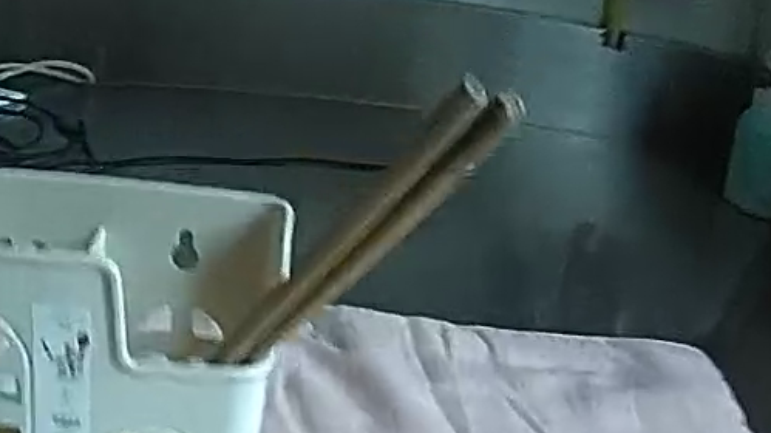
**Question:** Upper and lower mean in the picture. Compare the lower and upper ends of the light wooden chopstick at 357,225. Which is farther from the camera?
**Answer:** lower

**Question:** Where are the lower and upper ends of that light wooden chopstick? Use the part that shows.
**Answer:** 225,361 and 483,86

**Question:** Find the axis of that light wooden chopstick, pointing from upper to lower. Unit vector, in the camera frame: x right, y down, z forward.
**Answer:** (-0.60, 0.59, 0.54)

